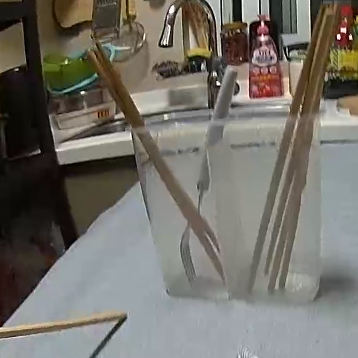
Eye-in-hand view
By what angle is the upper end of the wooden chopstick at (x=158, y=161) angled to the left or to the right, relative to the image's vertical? Left by 31°
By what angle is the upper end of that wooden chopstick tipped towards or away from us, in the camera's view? Towards by 5°
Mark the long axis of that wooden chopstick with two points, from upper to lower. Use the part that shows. (x=94, y=46) and (x=229, y=274)
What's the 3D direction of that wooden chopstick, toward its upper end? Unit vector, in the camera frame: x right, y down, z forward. (-0.52, -0.84, -0.14)
